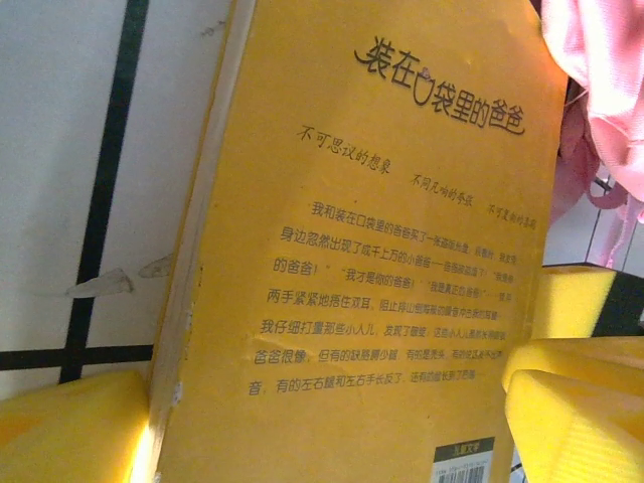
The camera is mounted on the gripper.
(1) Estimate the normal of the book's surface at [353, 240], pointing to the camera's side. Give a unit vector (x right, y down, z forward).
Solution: [0.54, 0.08, -0.84]
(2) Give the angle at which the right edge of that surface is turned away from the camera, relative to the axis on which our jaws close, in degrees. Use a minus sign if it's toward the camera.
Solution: 33
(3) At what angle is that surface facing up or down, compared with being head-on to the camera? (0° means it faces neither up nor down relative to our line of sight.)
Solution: 6° down
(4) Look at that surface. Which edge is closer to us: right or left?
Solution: left
